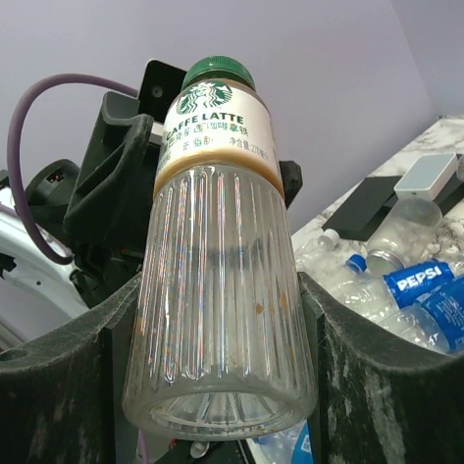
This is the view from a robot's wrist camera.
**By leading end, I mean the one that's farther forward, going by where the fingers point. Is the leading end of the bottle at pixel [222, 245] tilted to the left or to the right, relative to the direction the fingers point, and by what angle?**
to the left by 2°

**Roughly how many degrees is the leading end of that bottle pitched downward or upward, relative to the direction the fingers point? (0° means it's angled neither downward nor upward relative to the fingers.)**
upward by 2°

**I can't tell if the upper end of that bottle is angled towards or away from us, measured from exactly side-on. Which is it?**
away from us

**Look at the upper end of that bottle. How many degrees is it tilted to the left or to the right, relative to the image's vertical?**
0°

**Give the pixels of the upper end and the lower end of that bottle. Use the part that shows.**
[222, 57] and [222, 439]

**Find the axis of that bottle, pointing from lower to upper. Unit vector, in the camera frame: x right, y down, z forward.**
[-0.01, -0.79, 0.61]

